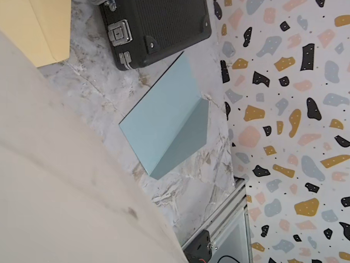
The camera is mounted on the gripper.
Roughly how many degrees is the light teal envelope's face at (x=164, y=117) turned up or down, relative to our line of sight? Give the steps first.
Normal (right, down, forward): [0.78, 0.06, -0.62]
Result: 2 deg down

